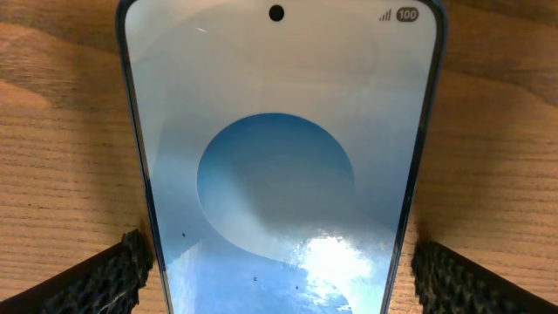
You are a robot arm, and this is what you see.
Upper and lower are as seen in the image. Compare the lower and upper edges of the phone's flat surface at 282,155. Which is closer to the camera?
Upper
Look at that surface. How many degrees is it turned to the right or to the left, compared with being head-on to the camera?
Left by 1°
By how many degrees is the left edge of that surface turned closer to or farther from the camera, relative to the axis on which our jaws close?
Farther by 1°
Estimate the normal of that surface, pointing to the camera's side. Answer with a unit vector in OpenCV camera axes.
x=-0.03, y=0.38, z=-0.93
